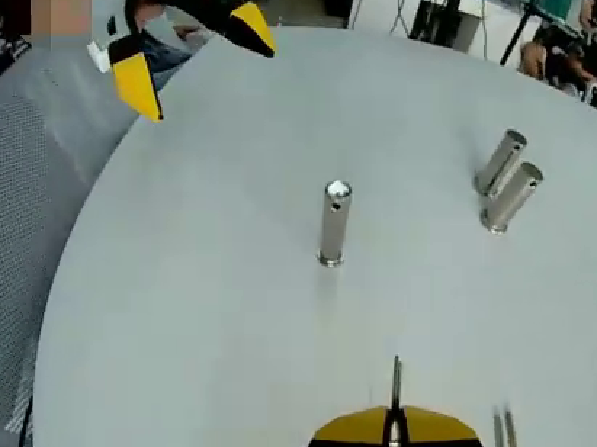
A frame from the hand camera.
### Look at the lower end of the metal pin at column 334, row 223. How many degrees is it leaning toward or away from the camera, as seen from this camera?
53 degrees away

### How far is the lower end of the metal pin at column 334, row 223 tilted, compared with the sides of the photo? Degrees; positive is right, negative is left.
-7

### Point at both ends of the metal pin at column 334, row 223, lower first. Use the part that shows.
column 329, row 266 and column 339, row 181

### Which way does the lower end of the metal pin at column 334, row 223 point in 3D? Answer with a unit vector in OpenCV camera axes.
(0.03, 0.62, 0.79)

